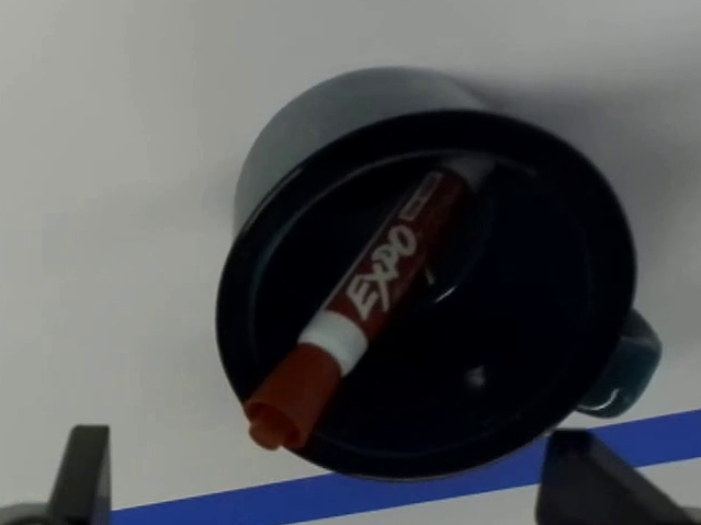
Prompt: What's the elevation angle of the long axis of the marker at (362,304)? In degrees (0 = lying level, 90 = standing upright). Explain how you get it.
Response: Ends: lower (259,445); upper (474,150)
Axis, upper to lower (right, down, forward): x=-0.45, y=0.61, z=-0.65
Up: x=0.13, y=0.38, z=-0.92
Result: 50 degrees

